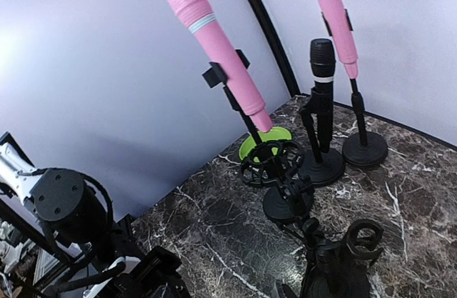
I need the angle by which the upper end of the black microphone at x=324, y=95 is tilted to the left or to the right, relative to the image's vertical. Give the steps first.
Ends: upper x=320, y=38; lower x=324, y=152
Result: 2 degrees to the left.
